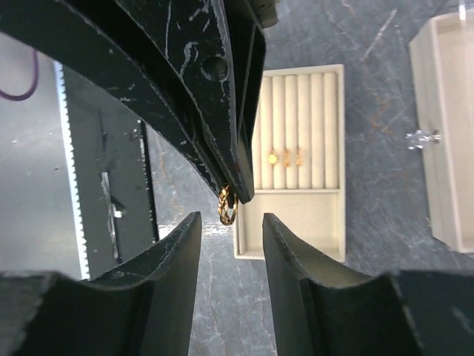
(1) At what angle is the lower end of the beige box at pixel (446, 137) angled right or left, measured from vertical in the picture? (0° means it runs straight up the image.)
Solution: 3 degrees right
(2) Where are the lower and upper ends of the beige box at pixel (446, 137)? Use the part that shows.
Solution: (453, 251) and (439, 16)
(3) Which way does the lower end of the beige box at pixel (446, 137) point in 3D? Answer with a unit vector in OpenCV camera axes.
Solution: x=0.07, y=1.00, z=0.01
